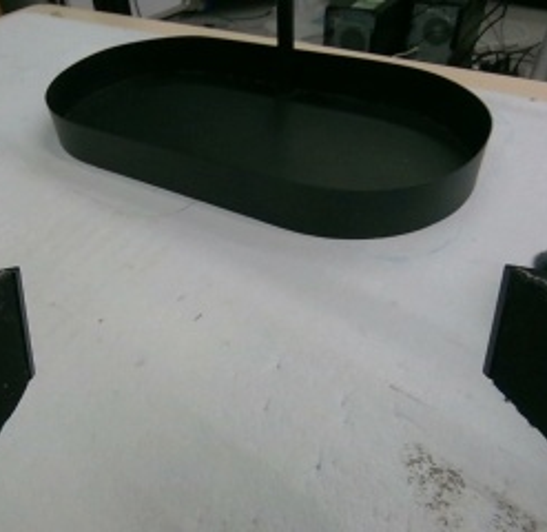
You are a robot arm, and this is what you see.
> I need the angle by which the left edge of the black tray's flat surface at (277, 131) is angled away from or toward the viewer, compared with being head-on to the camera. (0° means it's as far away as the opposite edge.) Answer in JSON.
{"direction": "away", "degrees": 2}
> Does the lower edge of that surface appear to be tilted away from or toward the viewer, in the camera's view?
Toward
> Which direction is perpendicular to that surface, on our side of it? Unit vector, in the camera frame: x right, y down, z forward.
[-0.01, -0.70, -0.71]
